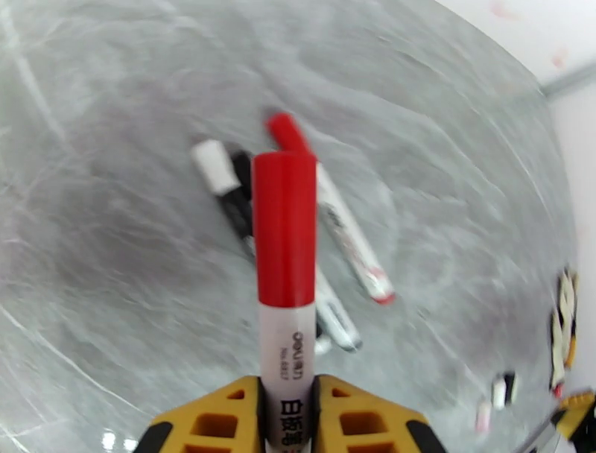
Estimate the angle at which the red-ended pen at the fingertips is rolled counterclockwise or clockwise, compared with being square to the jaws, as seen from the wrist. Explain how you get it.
Ends: upper column 286, row 151; lower column 285, row 452
Axis, lower to upper (right, down, forward): (0.01, -1.00, -0.05)
Fingers: (-0.02, -0.44, 0.90)
Result: 0°
